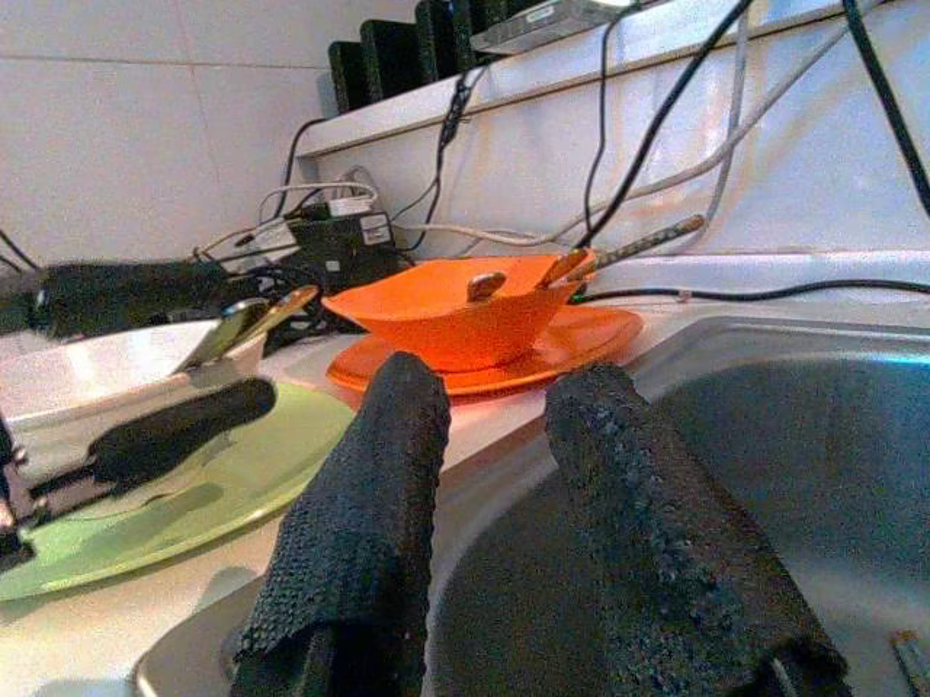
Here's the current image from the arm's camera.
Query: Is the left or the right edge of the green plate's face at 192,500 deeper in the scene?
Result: The left edge.
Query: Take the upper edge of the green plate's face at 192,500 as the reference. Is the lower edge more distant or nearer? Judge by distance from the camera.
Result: Nearer.
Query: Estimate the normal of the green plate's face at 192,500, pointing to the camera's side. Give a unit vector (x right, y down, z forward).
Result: [-0.18, -0.95, -0.26]
